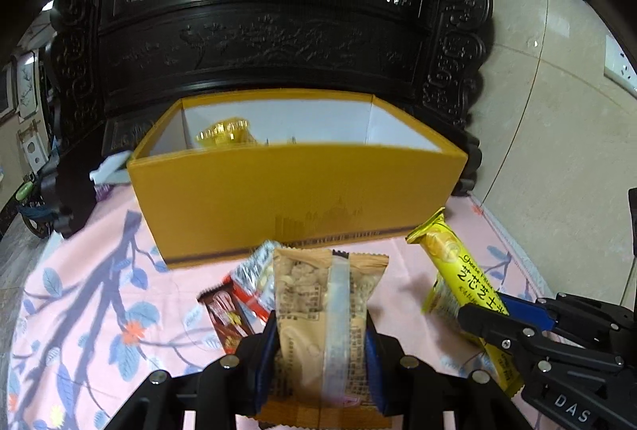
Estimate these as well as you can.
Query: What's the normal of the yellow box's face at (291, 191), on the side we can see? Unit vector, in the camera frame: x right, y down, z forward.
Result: x=0.29, y=0.64, z=-0.71
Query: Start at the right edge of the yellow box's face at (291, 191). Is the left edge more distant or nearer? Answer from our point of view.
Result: Nearer
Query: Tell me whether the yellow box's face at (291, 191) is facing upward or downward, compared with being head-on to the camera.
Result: Down
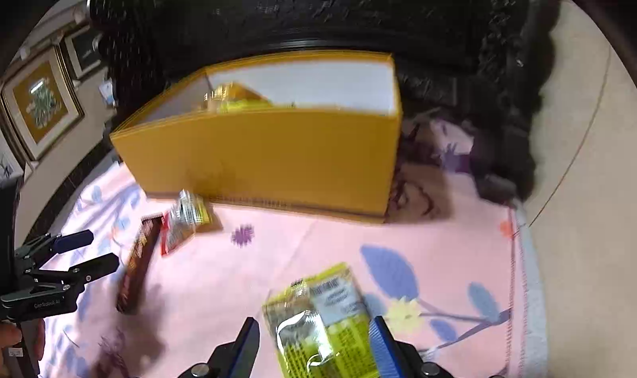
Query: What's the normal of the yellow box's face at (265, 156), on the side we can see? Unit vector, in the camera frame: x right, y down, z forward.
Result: x=-0.23, y=0.68, z=-0.69
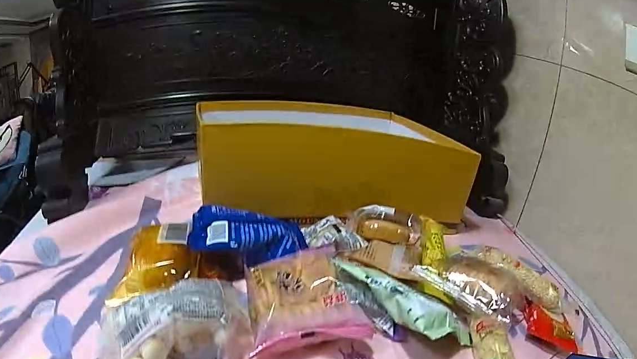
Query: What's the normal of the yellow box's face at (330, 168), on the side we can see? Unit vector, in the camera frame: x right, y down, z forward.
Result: x=0.30, y=0.35, z=-0.89
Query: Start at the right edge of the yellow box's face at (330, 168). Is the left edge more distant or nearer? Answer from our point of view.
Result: Nearer
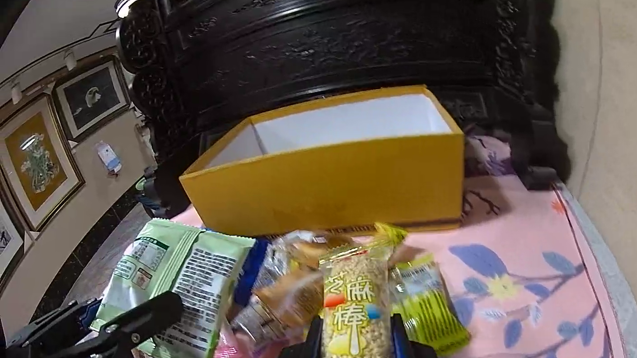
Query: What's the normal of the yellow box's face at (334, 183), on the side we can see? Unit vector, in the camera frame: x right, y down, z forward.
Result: x=-0.19, y=0.52, z=-0.83
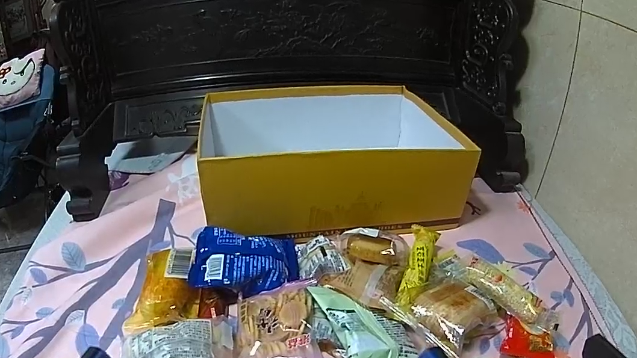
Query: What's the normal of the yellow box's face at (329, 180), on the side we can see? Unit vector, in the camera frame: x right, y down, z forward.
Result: x=0.20, y=0.53, z=-0.82
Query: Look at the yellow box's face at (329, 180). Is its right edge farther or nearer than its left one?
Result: Farther
